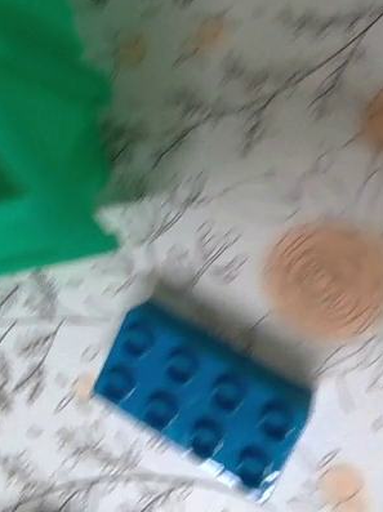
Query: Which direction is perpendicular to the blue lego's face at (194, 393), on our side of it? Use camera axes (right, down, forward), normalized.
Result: [-0.26, 0.12, -0.96]
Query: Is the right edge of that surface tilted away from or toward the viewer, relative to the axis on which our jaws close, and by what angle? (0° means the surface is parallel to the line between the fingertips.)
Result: Toward the viewer by 13 degrees.
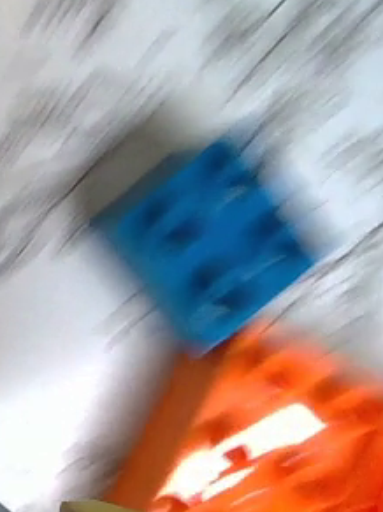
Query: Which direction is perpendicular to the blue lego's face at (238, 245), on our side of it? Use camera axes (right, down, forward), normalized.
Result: [0.40, 0.02, -0.92]
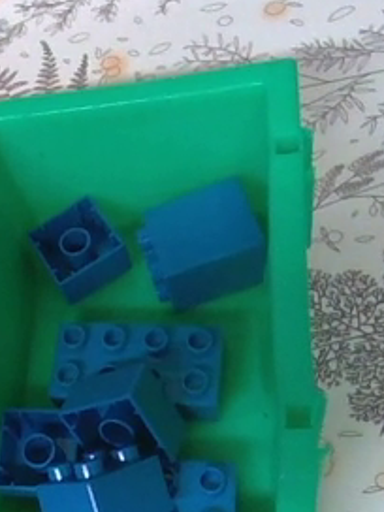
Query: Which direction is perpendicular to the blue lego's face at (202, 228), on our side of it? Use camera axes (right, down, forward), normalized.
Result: [-0.14, -0.45, -0.88]
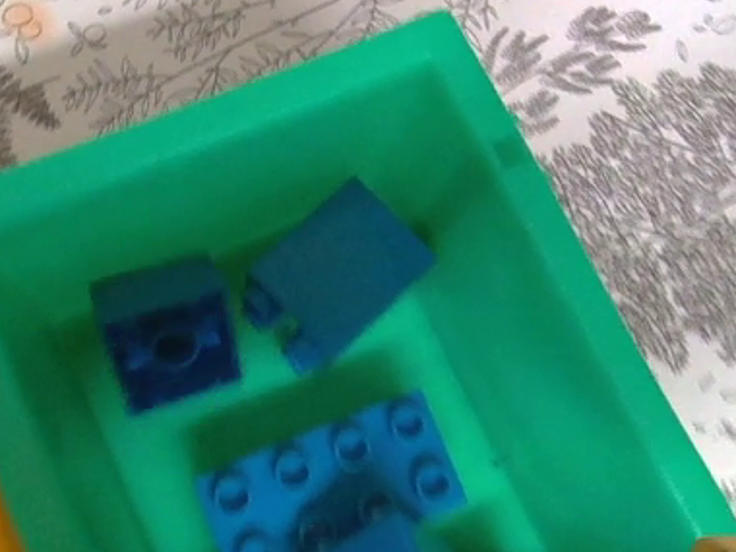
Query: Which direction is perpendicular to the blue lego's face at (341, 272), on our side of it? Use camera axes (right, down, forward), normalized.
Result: [0.21, -0.22, -0.95]
